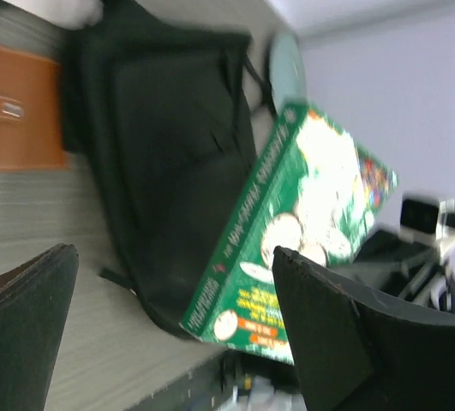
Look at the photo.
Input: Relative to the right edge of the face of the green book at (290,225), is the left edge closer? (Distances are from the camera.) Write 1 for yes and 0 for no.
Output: 1
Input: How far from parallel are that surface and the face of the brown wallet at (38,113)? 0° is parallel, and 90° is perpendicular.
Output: 27 deg
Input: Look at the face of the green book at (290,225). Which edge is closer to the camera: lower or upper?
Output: upper
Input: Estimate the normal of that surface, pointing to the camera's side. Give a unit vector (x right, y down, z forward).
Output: [0.53, 0.18, -0.83]
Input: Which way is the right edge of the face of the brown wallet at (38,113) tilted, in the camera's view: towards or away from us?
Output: away
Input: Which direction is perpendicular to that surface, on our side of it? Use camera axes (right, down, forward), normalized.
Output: [0.85, 0.05, -0.52]
